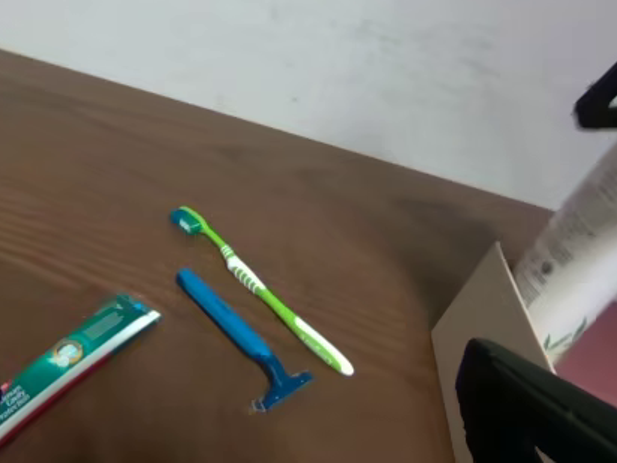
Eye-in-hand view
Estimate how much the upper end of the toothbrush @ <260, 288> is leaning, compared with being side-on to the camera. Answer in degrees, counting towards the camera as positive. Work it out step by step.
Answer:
Ends: upper <179, 205>; lower <349, 377>
Axis, lower to upper (right, down, forward): x=-0.69, y=-0.59, z=0.42
Result: -26
